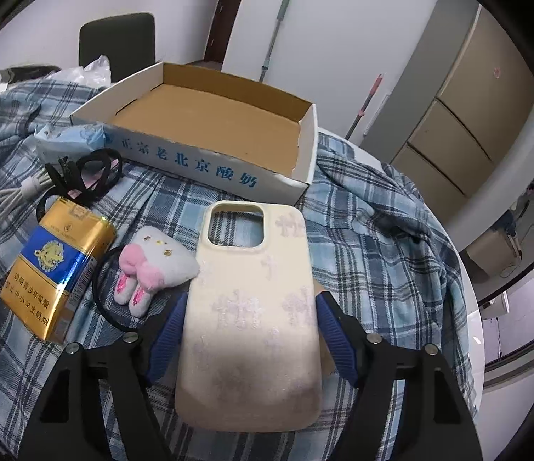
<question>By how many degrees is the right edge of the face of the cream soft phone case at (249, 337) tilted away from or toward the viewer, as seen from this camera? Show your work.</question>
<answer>Normal (right, down, forward): (0.12, -0.64, -0.76)
Result: away by 3°</answer>
